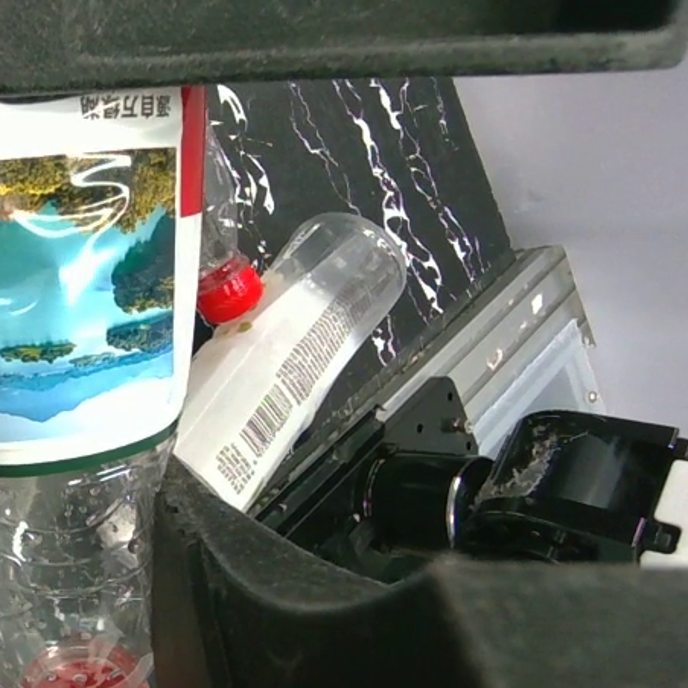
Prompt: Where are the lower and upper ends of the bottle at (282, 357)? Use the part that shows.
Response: (194, 479) and (377, 225)

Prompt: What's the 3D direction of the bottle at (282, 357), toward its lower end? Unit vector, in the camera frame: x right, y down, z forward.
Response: x=-0.42, y=0.67, z=-0.61

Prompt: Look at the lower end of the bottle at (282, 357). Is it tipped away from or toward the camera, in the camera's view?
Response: Toward

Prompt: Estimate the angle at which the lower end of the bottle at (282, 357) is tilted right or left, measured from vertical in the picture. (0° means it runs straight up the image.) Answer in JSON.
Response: {"direction": "left", "degrees": 36}

